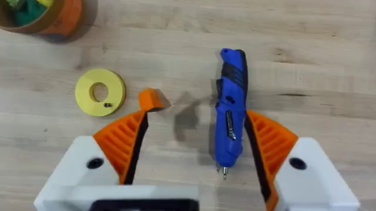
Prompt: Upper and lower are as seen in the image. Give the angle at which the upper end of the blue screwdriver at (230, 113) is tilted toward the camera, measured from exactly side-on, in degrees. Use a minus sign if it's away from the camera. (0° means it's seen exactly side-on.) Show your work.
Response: Ends: upper (236, 48); lower (224, 179)
Axis, lower to upper (right, down, forward): [0.10, -0.99, 0.03]
Result: -1

